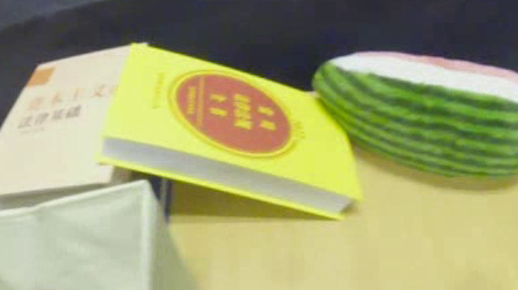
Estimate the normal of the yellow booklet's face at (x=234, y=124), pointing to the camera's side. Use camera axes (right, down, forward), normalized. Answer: [0.43, -0.66, -0.61]
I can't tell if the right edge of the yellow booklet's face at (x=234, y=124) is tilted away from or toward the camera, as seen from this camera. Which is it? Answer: Away
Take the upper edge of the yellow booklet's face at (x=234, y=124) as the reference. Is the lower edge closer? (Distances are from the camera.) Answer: Yes
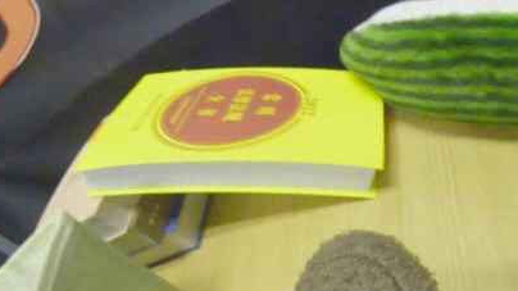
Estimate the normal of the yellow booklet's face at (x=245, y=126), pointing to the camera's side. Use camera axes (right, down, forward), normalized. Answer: [-0.02, -0.76, -0.66]
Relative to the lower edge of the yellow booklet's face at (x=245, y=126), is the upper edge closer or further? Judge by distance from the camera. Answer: Further
